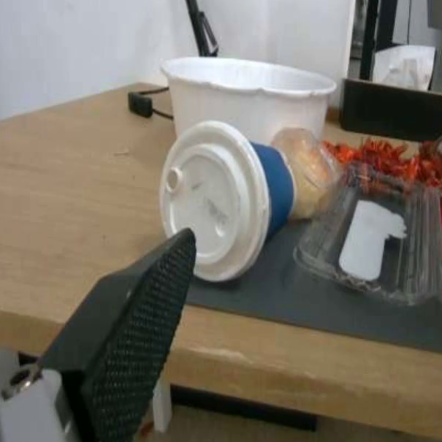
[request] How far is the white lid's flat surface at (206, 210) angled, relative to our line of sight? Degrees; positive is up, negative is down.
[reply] -5
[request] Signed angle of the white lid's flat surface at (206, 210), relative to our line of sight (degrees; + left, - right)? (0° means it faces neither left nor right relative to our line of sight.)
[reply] 33
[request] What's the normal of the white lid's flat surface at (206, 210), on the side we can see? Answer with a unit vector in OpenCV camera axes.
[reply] (-0.51, 0.10, -0.85)
